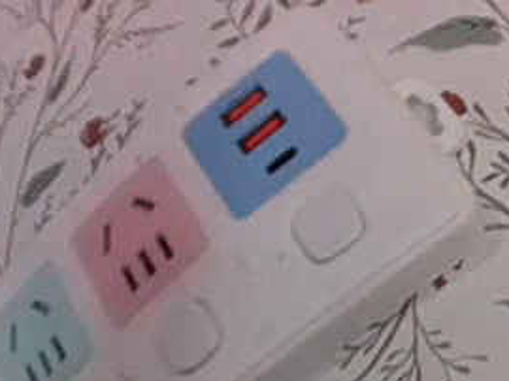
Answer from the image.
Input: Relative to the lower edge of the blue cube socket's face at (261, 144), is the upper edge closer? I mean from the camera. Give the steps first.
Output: Normal (right, down, forward): (-0.43, -0.31, -0.85)
Result: No
